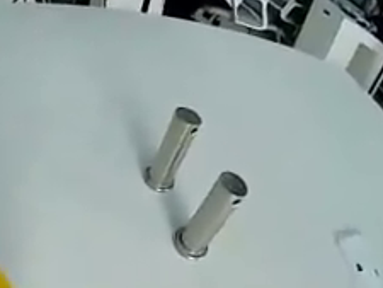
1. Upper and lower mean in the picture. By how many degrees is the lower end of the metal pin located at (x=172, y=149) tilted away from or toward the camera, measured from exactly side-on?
35° away
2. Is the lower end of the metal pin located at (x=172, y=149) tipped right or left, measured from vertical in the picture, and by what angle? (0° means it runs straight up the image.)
24° left
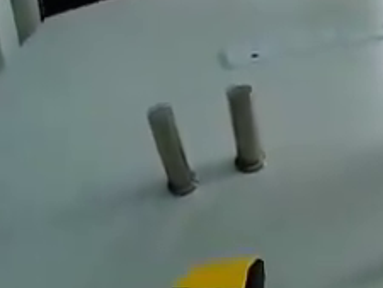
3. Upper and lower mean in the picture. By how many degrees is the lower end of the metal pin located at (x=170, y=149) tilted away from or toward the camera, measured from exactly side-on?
32° away
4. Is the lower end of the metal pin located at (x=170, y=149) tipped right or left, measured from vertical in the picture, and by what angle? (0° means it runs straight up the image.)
19° right
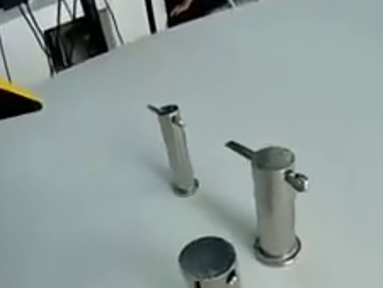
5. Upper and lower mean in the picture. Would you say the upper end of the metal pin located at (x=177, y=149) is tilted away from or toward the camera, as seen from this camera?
Toward
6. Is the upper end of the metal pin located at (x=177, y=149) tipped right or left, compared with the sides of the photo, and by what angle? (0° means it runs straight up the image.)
12° left
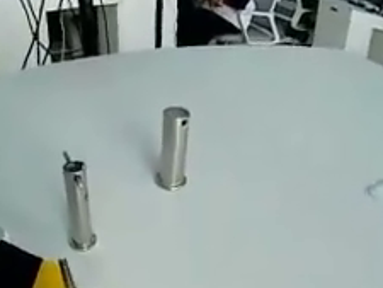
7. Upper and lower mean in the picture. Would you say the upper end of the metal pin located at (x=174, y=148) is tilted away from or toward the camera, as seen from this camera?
Toward
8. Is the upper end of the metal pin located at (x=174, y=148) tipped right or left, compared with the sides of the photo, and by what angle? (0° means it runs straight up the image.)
6° right
